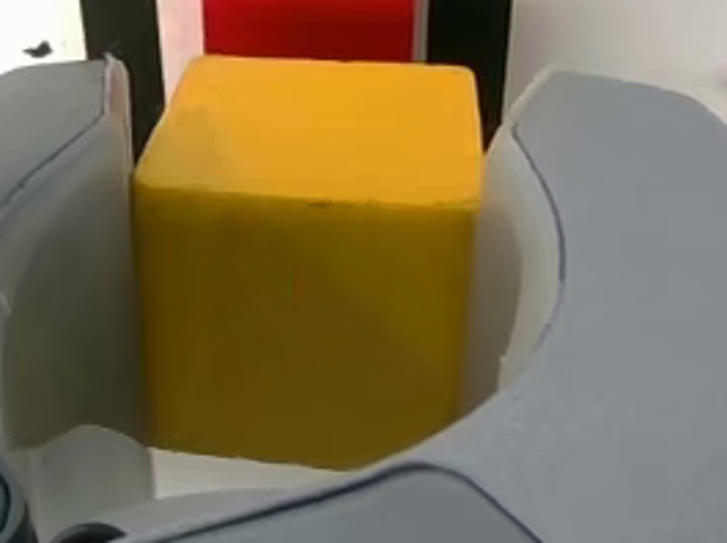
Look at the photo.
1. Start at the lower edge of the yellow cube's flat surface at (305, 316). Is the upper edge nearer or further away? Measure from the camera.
Nearer.
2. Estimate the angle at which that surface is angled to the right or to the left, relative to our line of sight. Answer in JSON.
{"direction": "left", "degrees": 4}
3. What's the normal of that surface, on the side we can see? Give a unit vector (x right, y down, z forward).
(-0.02, 0.49, -0.87)
